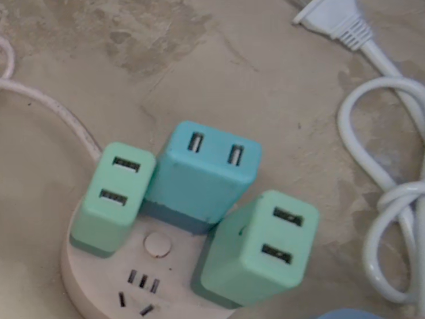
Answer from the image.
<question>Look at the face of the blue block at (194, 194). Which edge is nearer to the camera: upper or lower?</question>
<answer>The upper edge</answer>
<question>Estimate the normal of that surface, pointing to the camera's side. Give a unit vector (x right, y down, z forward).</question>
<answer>[-0.14, 0.67, -0.73]</answer>
